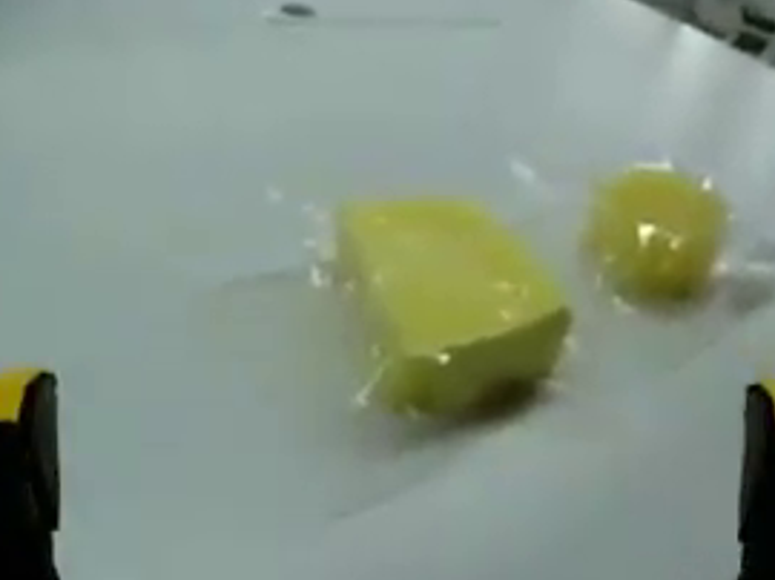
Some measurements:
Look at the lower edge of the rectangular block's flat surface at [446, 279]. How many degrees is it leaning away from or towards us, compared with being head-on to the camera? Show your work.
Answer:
Normal (right, down, forward): [0.16, -0.71, -0.69]
Result: 48 degrees towards us
